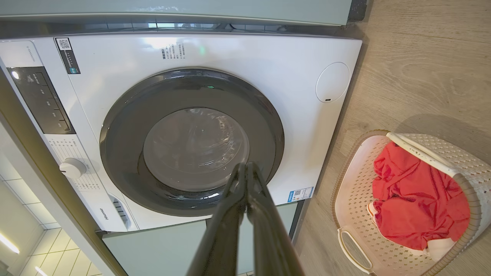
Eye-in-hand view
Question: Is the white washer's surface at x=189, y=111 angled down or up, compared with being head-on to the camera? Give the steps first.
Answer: Normal (right, down, forward): [0.23, 0.50, -0.83]
Result: Down.

